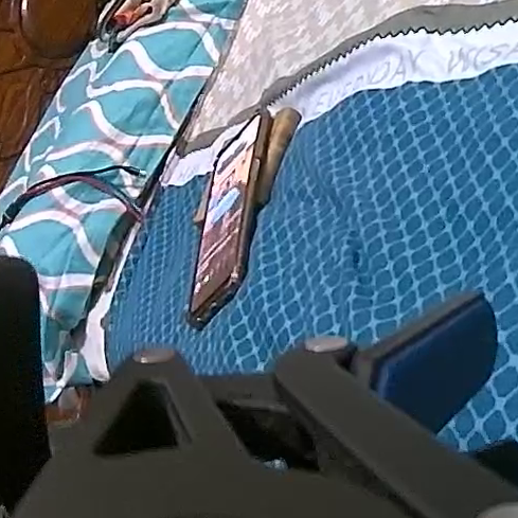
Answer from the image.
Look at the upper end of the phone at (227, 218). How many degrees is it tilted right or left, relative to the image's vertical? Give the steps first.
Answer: Ends: upper (254, 107); lower (207, 330)
Result: Right by 12 degrees.
